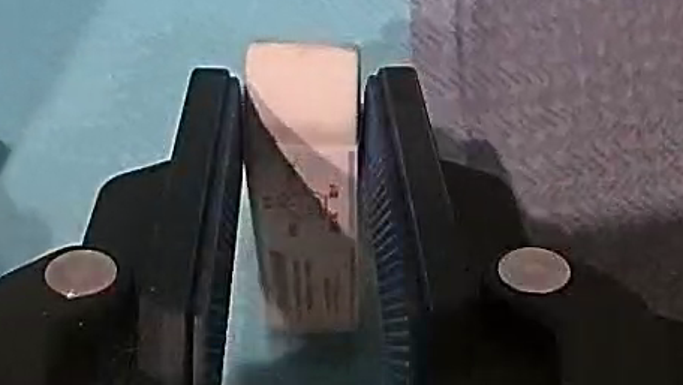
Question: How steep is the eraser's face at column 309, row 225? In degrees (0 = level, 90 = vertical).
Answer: 55 deg.

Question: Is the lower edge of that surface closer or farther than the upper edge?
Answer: Farther.

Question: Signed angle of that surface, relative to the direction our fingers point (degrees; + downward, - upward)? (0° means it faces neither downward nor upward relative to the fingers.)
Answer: 4

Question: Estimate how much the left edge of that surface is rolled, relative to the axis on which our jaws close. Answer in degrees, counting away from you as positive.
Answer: 0

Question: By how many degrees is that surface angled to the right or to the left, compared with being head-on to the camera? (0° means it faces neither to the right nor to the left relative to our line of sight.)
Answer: 0 deg.

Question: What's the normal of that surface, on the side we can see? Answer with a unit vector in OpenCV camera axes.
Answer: [0.03, 0.65, -0.76]

